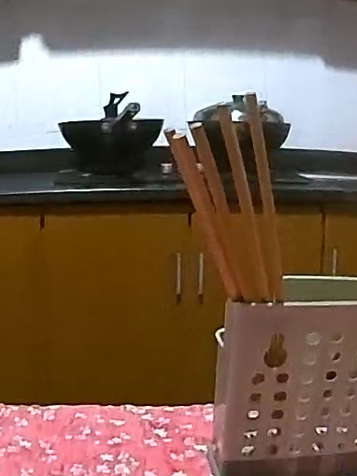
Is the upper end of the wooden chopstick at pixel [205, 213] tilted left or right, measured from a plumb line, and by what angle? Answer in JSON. {"direction": "left", "degrees": 19}
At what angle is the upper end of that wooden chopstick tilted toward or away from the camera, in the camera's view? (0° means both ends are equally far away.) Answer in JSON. {"direction": "toward", "degrees": 27}
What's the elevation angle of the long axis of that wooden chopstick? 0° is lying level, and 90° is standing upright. 62 deg.
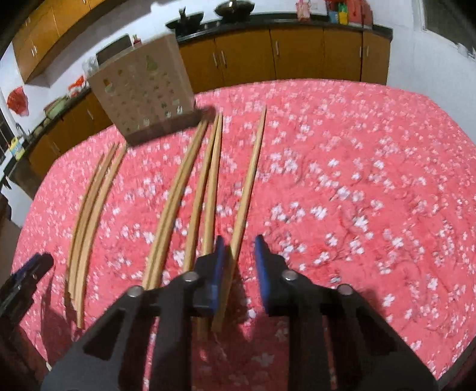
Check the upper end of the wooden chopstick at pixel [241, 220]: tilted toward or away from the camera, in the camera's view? Away.
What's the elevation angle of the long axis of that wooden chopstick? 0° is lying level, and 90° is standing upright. 0 deg.
